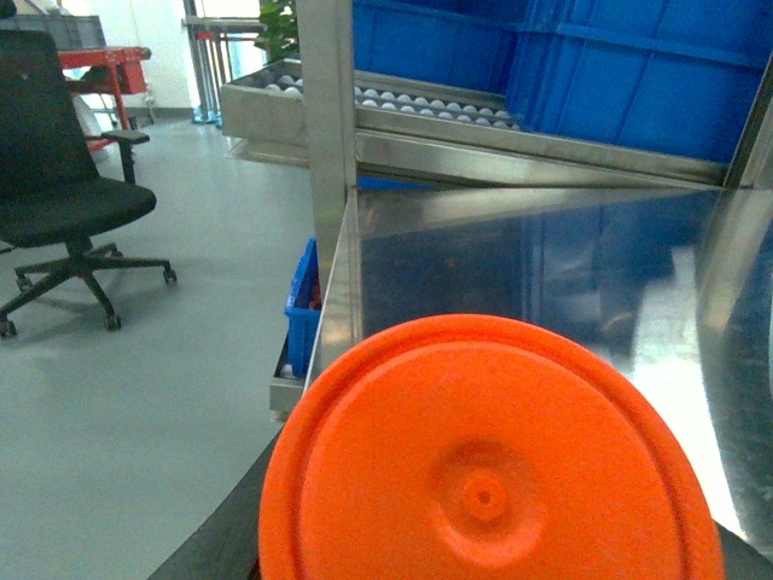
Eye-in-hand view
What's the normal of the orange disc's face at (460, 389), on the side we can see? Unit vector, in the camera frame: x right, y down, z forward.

[-0.08, -0.15, -0.99]

